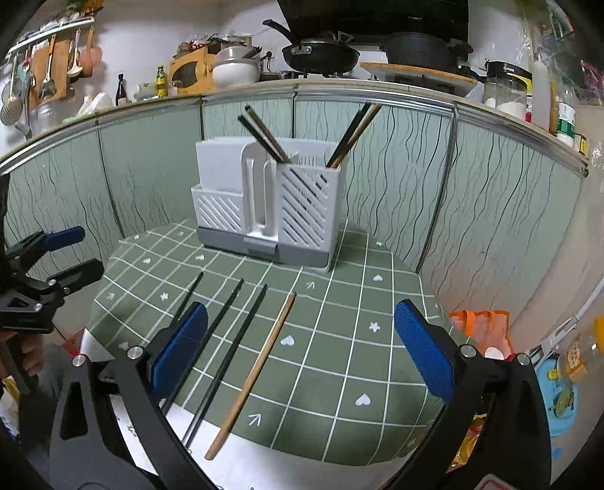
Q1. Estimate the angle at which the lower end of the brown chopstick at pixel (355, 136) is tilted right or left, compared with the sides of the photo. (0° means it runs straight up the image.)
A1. 35° left

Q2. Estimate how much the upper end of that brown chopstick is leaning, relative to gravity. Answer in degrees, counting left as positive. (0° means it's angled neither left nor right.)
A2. -27

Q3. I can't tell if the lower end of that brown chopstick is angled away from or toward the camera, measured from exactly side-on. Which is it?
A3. away

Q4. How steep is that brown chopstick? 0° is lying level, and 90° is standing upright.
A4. 61°

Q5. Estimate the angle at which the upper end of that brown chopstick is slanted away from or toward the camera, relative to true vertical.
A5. 13° toward

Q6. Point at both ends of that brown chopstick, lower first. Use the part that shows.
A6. (332, 170) and (379, 103)

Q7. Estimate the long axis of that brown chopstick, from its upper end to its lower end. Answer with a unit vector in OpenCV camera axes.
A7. [-0.42, 0.54, 0.73]

